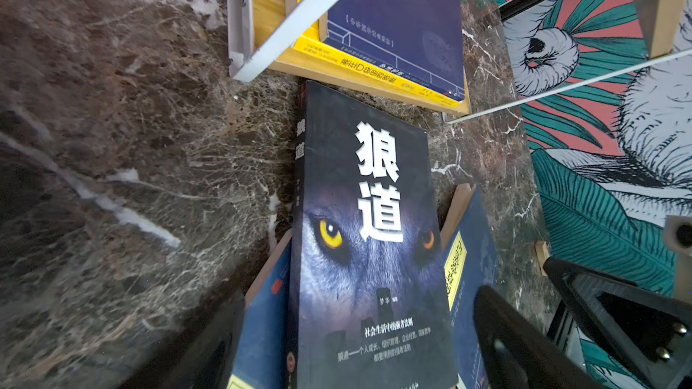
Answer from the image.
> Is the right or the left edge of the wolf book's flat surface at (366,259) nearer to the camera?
Left.
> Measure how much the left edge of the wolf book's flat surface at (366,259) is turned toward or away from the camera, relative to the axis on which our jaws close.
39° toward.
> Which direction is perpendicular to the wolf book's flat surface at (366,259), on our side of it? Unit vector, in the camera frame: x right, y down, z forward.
x=0.61, y=-0.22, z=-0.76
